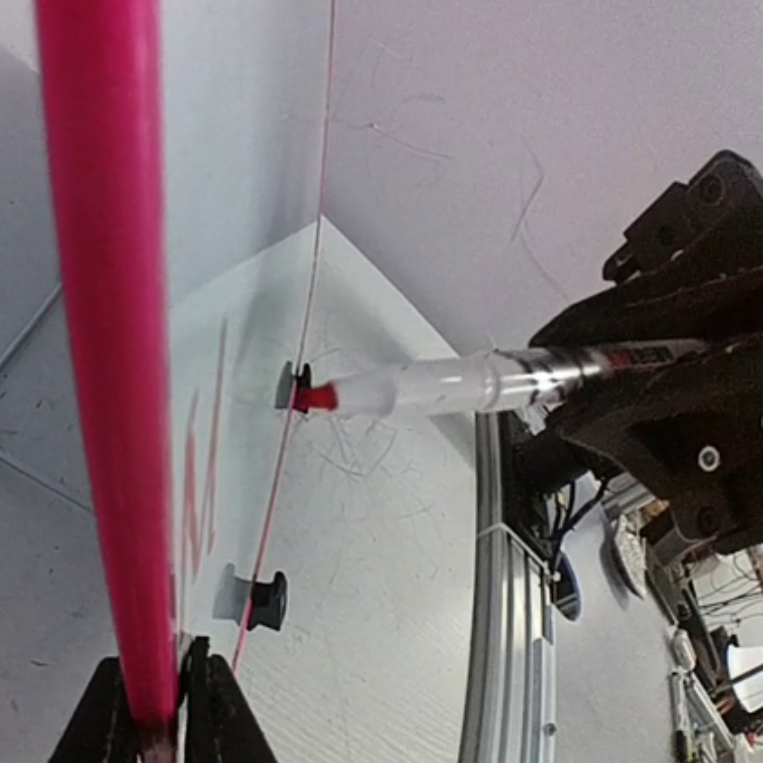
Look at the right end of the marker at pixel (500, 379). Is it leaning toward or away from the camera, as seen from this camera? Away.
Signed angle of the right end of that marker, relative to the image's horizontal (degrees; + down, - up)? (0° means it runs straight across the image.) -9
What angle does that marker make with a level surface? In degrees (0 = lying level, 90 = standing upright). 31 degrees.
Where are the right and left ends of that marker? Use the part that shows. (707, 345) and (294, 408)
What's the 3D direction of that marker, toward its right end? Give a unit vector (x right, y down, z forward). [0.88, -0.11, 0.47]
